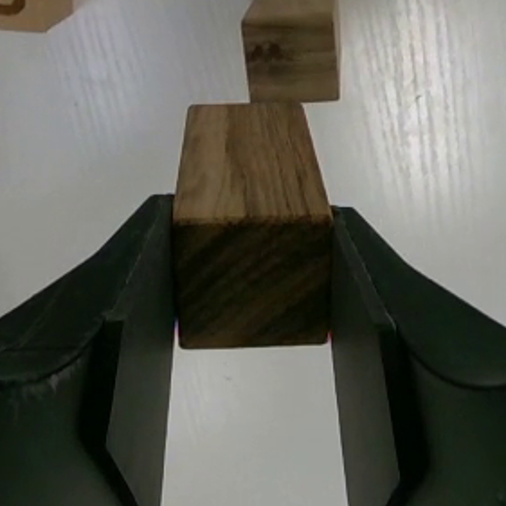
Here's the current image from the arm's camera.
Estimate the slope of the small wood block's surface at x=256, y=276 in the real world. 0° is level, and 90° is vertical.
9°

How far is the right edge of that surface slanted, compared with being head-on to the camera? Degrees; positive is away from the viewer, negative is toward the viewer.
2

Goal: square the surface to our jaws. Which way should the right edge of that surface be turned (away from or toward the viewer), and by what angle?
Turn it toward the viewer by 2°

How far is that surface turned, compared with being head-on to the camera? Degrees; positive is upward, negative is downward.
-33

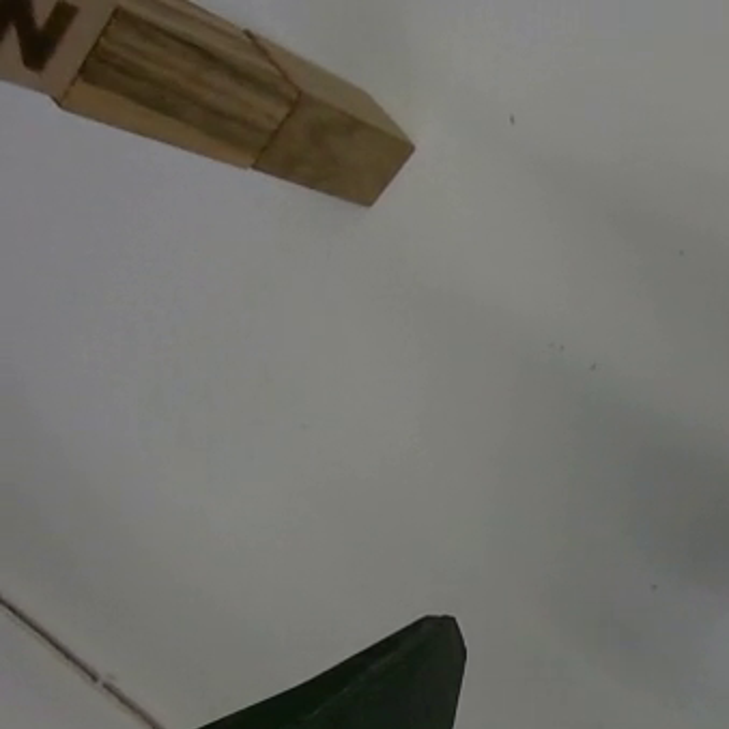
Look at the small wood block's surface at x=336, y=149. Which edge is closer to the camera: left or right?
Left

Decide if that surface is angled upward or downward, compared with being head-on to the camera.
Down

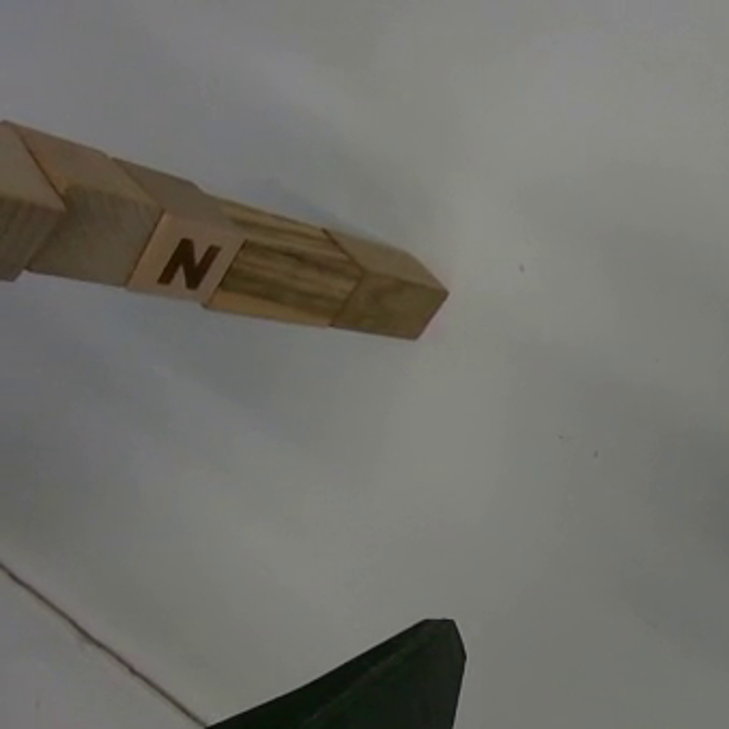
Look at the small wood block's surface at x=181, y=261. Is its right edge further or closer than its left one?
Further

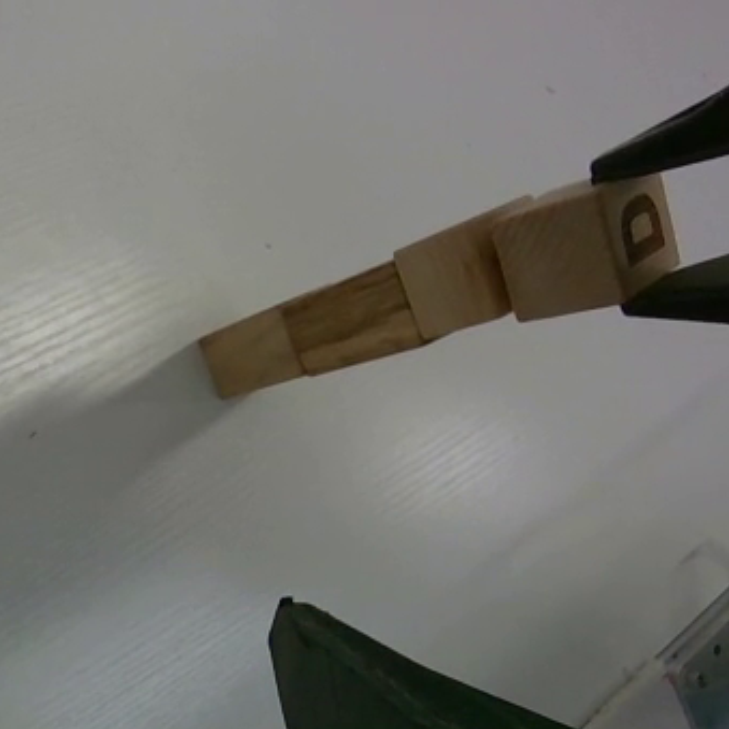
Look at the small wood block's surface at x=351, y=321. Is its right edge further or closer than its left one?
Closer

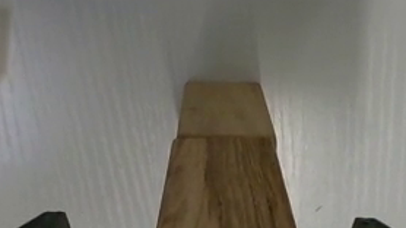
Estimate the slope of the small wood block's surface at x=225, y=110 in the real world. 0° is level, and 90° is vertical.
89°

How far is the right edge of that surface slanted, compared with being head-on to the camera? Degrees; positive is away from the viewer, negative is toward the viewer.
4

